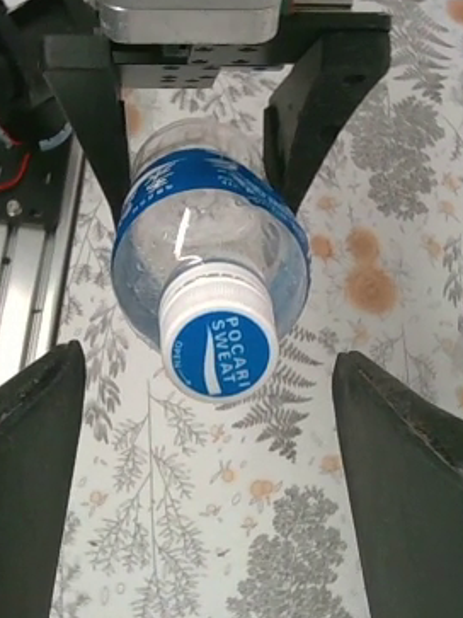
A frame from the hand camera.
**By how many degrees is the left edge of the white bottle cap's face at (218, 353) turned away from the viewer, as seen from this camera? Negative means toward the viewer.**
-5

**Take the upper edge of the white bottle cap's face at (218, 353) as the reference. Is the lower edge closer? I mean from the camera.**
no

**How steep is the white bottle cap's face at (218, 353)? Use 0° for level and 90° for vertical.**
47°

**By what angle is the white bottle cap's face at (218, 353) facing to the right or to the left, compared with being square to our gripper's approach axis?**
5° right

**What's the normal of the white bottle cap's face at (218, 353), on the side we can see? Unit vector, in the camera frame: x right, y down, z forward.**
x=0.10, y=0.44, z=-0.89

